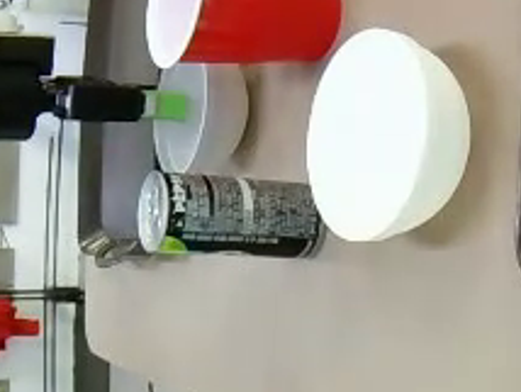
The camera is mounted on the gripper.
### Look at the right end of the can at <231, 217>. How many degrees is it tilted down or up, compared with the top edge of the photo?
down by 1 degree

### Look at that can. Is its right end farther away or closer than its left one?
farther away

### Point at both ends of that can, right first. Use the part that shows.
<323, 219> and <138, 216>

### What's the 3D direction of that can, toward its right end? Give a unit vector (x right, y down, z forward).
(0.89, 0.04, 0.45)

